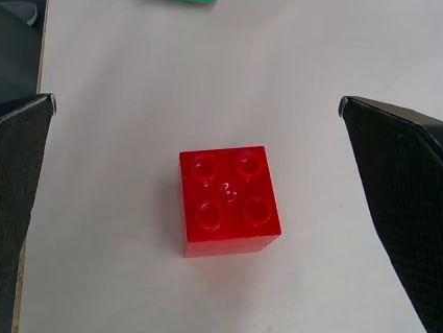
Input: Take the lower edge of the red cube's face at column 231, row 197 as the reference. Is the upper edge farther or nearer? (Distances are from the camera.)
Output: Farther
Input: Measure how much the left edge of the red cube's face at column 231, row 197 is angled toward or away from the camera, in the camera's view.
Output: 7 deg toward the camera
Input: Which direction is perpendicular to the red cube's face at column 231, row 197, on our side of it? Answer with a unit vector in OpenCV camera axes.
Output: (0.10, -0.33, -0.94)
